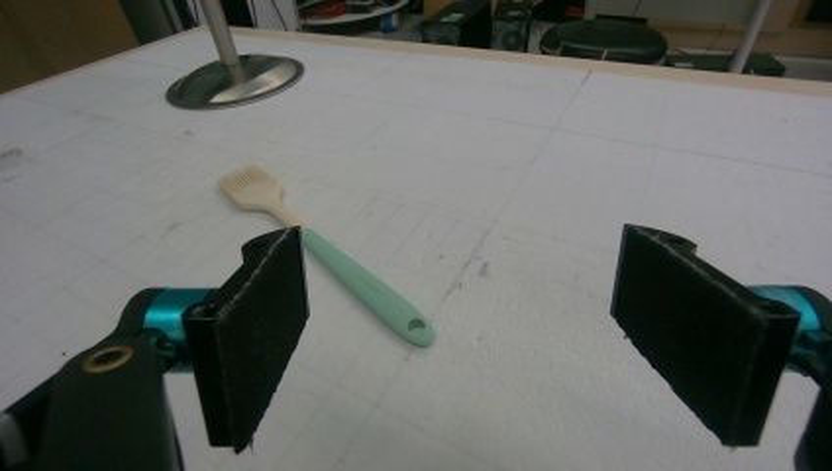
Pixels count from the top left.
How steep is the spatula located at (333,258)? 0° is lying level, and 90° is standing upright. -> 1°.
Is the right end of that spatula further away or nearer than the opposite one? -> Nearer.
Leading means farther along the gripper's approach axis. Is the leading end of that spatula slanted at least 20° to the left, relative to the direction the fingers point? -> Yes.
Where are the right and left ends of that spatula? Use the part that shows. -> (430,343) and (231,168)
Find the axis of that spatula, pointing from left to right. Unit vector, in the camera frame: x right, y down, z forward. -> (0.66, 0.44, -0.61)
